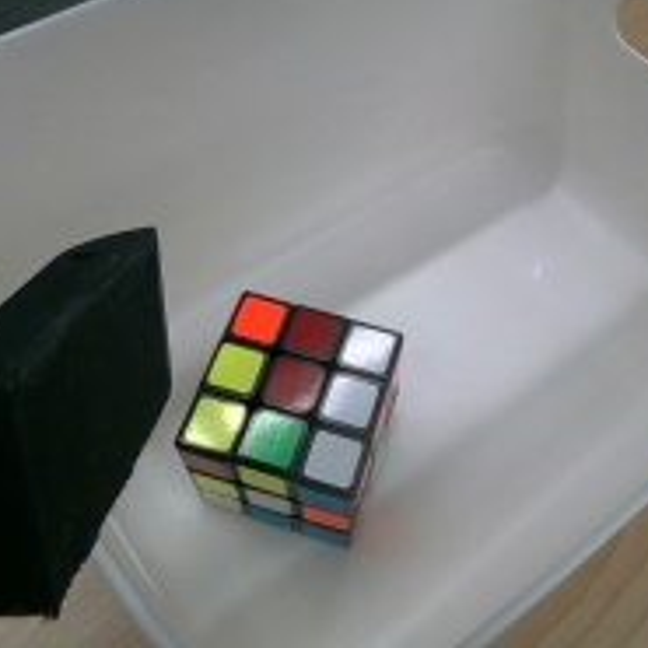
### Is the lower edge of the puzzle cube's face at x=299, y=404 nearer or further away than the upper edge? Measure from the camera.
Nearer

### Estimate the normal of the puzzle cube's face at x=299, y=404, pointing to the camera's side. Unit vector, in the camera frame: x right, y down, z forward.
(0.00, -0.48, -0.87)

